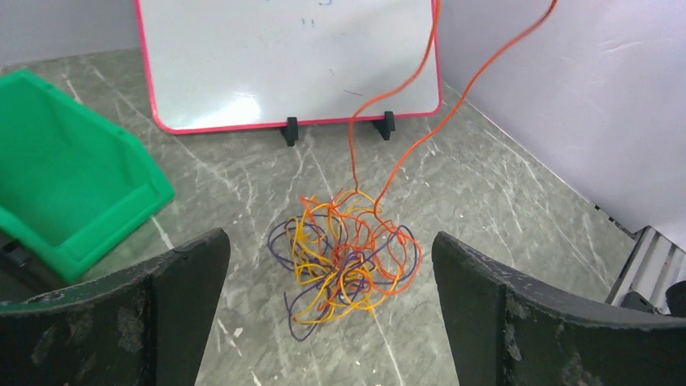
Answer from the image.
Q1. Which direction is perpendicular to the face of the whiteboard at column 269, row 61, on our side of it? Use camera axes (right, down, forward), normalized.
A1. x=0.36, y=0.05, z=-0.93

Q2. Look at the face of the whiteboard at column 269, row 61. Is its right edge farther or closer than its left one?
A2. Farther

